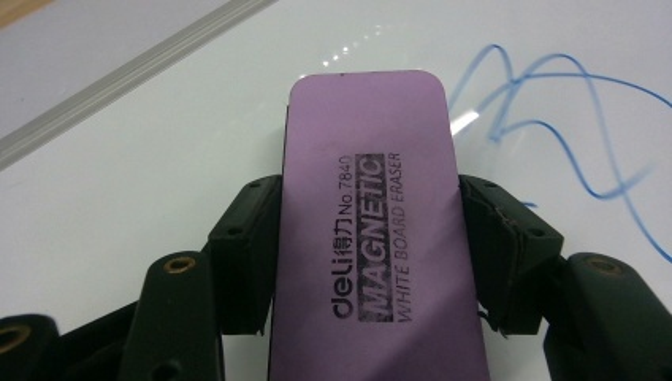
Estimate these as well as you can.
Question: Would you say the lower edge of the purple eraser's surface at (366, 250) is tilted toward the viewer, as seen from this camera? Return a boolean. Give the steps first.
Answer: Normal (right, down, forward): x=-0.04, y=-0.38, z=-0.93
Result: True

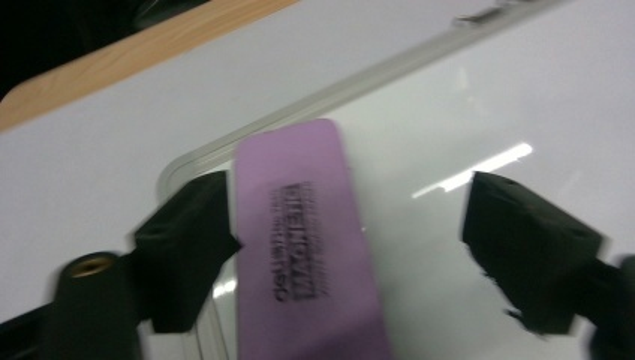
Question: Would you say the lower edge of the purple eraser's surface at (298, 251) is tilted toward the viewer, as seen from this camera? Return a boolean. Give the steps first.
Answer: Normal (right, down, forward): x=-0.16, y=-0.50, z=-0.85
Result: True

